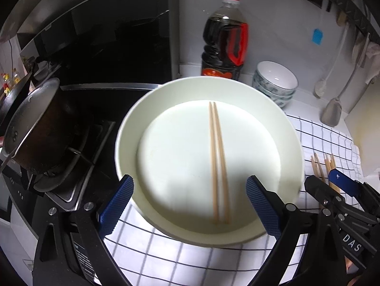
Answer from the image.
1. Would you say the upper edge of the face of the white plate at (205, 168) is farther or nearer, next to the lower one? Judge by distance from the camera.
farther
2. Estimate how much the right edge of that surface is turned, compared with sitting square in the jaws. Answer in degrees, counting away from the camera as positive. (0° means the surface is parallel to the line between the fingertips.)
1
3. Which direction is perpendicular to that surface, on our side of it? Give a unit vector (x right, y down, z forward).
(0.03, -0.52, -0.85)
